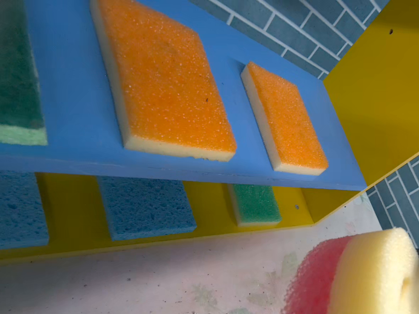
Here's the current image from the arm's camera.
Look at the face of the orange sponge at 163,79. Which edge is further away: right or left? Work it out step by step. Normal (right, down, forward): [0.37, -0.57, -0.73]
Result: the right edge
